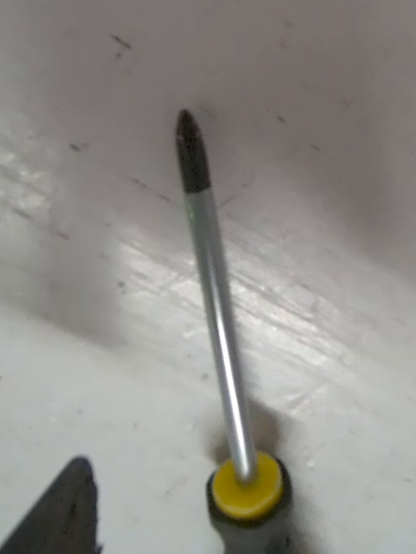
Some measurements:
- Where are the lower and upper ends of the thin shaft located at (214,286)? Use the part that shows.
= (248,483) and (184,110)
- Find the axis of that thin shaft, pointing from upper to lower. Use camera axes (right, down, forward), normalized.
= (0.17, 0.83, 0.53)
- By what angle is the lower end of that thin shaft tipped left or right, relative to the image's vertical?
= 10° right.
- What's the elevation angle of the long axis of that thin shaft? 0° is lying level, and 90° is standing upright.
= 1°.
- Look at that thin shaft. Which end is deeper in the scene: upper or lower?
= Lower.
